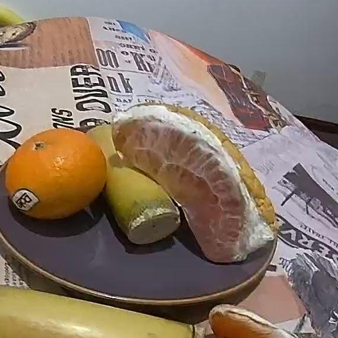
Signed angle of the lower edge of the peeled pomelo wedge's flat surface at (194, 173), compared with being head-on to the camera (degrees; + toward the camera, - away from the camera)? -14
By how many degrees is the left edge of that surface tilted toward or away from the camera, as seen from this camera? away by 26 degrees
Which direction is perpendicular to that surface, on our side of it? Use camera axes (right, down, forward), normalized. [-0.48, 0.22, -0.85]
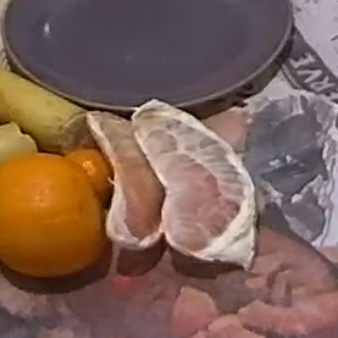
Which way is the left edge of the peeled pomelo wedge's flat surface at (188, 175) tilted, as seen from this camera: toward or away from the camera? toward
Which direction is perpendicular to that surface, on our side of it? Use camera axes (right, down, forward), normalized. [0.18, -0.68, -0.71]
